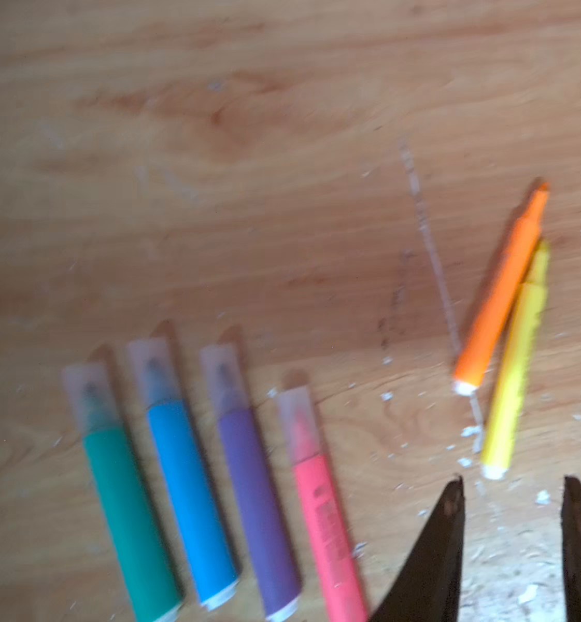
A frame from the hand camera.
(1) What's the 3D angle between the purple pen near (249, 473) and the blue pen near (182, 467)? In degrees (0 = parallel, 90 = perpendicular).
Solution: 3 degrees
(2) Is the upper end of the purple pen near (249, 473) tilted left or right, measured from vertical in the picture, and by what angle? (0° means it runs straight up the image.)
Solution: 15 degrees left
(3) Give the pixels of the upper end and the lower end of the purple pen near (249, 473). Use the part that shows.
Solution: (214, 344) and (288, 617)
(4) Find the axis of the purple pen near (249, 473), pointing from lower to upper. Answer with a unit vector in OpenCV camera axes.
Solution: x=-0.26, y=-0.91, z=0.31
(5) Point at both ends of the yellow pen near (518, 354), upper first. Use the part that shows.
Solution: (544, 240) and (489, 479)
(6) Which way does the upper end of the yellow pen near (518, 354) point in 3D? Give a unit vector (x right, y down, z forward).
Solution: x=0.29, y=-0.96, z=-0.01
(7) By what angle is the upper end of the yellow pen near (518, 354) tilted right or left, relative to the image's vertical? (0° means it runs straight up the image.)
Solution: 13 degrees right
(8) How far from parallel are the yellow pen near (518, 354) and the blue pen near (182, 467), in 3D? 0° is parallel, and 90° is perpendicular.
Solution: 40 degrees
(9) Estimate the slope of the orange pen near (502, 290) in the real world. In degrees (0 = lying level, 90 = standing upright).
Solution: 1 degree
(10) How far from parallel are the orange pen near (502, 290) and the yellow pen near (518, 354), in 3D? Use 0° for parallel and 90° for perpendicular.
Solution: 9 degrees
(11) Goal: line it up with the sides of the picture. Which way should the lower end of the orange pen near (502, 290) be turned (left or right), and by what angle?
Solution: Turn it 22 degrees right
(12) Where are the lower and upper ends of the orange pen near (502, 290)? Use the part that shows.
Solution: (460, 395) and (545, 183)
